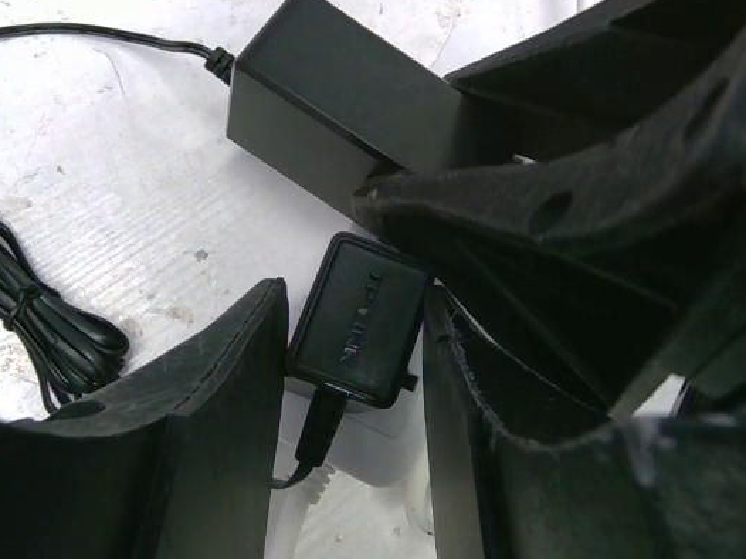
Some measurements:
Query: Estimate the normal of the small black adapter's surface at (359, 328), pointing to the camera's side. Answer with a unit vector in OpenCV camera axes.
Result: x=0.17, y=-0.21, z=-0.96
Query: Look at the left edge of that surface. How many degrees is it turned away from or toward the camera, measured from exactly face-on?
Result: 8 degrees toward the camera
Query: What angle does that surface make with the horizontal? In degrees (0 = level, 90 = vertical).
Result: 11 degrees
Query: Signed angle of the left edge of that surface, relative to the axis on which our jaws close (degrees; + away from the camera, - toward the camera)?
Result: -10
